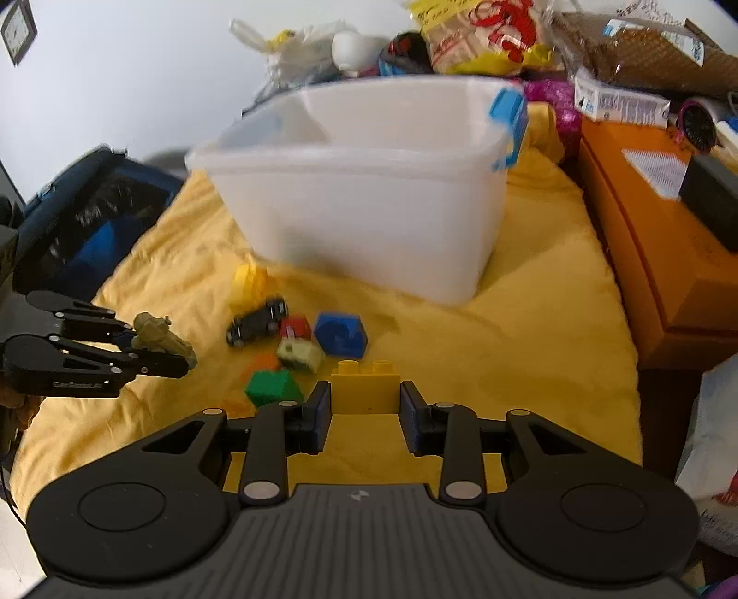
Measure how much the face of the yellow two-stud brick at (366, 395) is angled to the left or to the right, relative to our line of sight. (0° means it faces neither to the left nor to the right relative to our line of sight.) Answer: 1° to the left
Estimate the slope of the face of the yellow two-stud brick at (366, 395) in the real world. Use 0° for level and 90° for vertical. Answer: 37°
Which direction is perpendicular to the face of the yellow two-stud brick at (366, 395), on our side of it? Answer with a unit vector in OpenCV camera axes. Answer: (-0.01, -0.10, -0.99)
